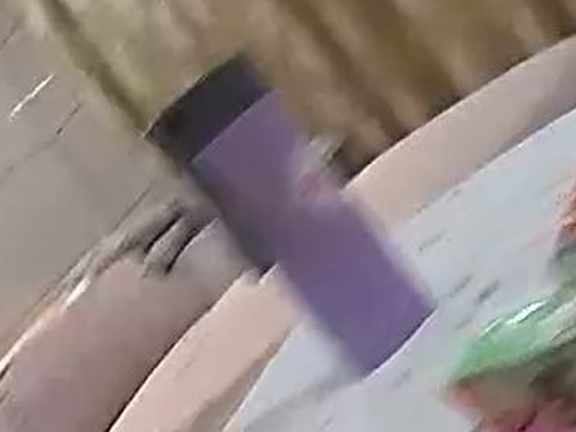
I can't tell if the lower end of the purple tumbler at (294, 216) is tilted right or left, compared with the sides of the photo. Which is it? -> right
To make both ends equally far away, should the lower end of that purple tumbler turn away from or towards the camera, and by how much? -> turn it 5 degrees towards the camera
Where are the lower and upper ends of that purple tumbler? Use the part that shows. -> (403, 344) and (191, 86)
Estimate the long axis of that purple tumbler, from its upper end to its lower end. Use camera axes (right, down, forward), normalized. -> x=0.66, y=0.75, z=0.08
